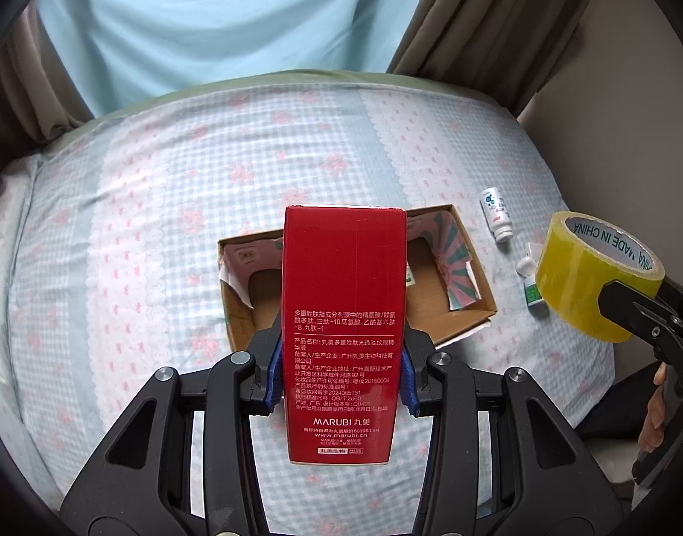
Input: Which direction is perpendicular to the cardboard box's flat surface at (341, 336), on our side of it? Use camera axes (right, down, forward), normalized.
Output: (0.04, -0.04, -1.00)
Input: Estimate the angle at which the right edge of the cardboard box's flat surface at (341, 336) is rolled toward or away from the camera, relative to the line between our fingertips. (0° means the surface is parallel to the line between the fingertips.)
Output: away from the camera by 2°
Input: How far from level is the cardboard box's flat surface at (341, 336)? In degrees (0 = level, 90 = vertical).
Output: 17°
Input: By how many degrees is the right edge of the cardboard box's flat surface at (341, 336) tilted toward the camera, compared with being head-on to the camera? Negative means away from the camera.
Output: -3
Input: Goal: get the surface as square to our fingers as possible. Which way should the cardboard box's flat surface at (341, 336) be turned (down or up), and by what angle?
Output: turn it down by 23°
